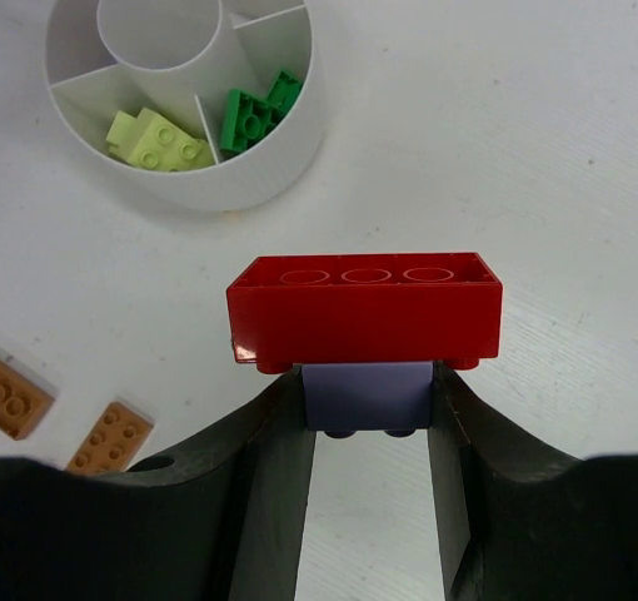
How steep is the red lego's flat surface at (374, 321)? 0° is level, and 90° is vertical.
25 deg
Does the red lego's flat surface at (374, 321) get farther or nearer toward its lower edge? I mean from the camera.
farther
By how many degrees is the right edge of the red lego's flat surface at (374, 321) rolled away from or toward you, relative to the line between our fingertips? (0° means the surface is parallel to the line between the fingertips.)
away by 1 deg
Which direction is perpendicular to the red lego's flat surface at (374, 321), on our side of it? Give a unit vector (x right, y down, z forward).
[-0.12, 0.30, -0.95]
